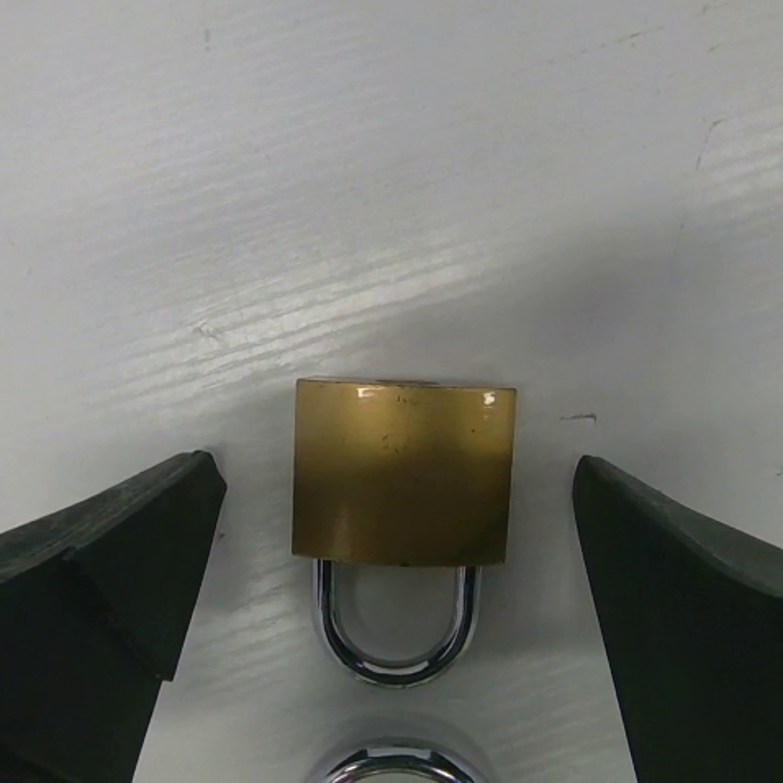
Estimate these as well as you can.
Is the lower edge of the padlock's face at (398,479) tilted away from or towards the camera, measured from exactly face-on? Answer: Away.
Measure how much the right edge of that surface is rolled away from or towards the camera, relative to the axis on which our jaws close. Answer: 6 degrees away.
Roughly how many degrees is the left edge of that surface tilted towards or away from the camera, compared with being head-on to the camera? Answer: 4 degrees towards.
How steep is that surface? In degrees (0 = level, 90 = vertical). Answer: 5 degrees.
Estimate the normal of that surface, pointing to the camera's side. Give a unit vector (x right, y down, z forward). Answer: (0.06, 0.08, -1.00)
